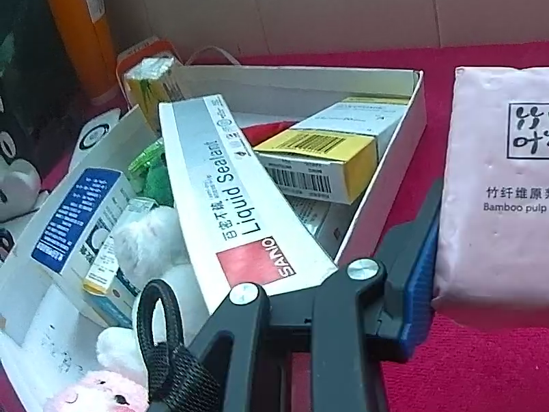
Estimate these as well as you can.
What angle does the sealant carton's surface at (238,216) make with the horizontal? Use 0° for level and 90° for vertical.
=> 16 degrees
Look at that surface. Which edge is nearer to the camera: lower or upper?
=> the lower edge
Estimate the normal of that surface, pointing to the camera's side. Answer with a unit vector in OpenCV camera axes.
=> (-0.15, -0.82, -0.56)
